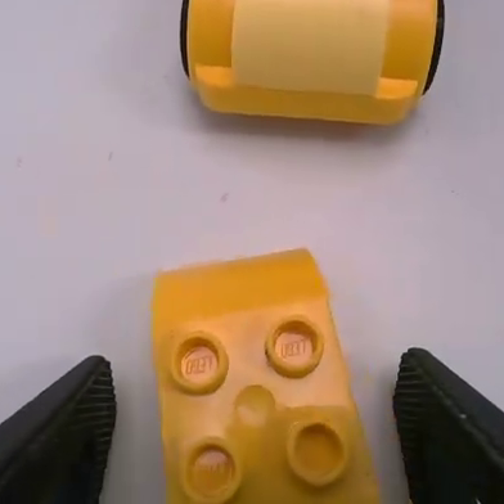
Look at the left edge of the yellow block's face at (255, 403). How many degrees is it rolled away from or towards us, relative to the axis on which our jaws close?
0 deg
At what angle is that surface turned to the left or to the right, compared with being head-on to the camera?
0 deg
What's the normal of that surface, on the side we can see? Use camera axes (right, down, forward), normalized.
[0.00, -0.34, -0.94]
